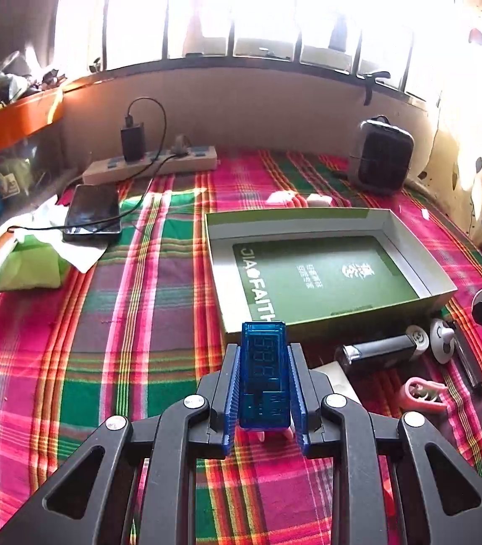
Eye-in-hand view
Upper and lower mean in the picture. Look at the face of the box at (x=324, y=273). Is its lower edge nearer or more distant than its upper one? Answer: Nearer.
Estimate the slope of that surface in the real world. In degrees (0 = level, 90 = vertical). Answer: 1°.
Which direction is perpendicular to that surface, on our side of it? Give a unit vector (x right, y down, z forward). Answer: [0.04, -0.71, -0.71]
